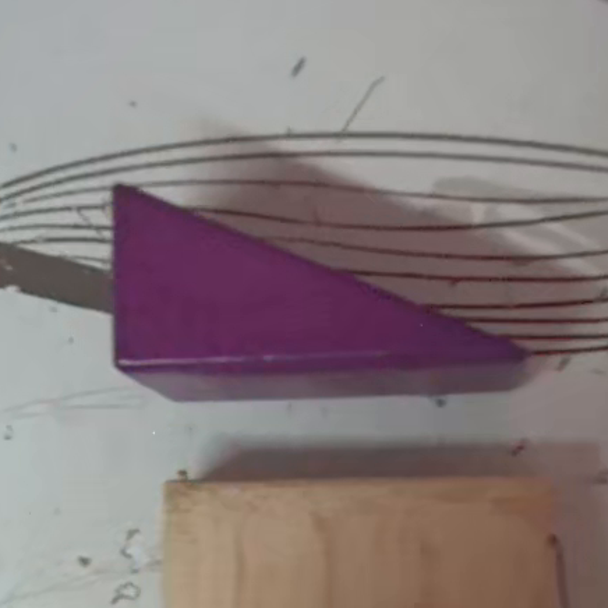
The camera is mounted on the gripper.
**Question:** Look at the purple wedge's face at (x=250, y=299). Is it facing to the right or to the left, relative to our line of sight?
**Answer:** left

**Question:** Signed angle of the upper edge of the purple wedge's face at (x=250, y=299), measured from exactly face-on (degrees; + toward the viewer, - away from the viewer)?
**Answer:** -15

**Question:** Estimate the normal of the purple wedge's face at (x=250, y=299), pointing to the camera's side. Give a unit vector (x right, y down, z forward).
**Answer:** [-0.13, -0.25, -0.96]

